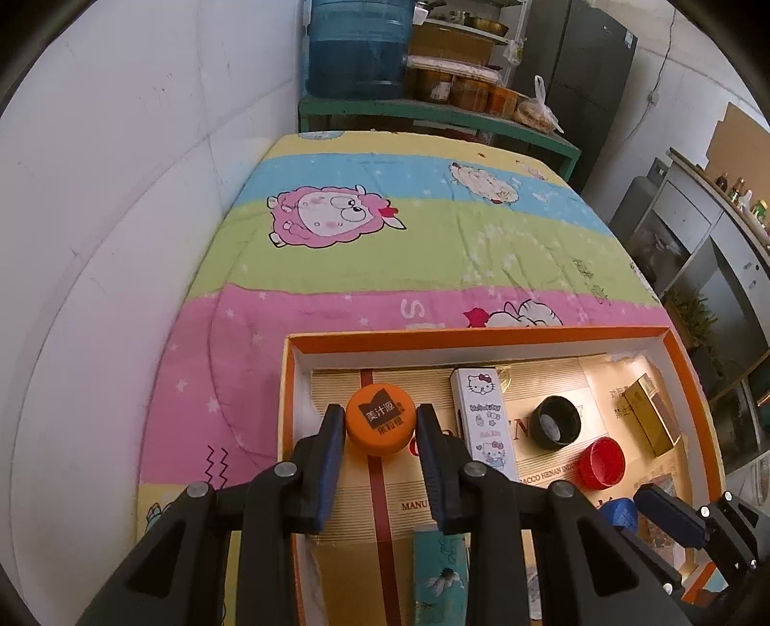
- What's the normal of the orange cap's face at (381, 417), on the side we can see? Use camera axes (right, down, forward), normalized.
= x=0.00, y=-0.56, z=-0.83
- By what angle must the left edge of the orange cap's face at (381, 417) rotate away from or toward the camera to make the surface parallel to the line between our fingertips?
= Turn it toward the camera by 1 degree.
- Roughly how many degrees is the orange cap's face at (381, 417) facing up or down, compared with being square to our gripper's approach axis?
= Up by 45 degrees.
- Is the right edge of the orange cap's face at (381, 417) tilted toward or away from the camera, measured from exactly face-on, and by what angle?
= 0 degrees.
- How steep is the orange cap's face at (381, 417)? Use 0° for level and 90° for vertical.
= 8 degrees.
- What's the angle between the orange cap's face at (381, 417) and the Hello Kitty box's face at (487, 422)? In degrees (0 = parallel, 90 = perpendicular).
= 11 degrees.
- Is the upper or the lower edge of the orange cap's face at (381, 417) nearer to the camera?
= The lower edge.
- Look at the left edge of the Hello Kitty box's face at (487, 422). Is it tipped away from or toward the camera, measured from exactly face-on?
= Toward the camera.
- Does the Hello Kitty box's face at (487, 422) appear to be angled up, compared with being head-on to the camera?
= Yes.
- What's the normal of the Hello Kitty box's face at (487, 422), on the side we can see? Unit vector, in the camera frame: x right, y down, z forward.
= x=0.14, y=-0.67, z=-0.73
